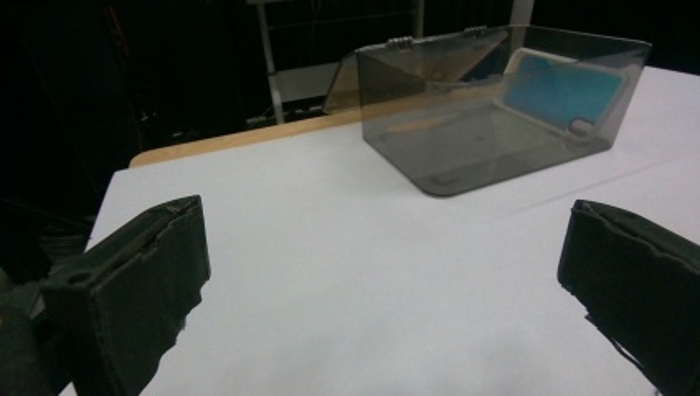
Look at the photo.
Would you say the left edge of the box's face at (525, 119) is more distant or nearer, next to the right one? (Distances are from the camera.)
nearer

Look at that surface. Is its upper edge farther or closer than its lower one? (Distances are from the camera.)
closer

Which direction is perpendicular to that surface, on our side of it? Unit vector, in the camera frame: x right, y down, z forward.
(0.36, 0.50, -0.79)

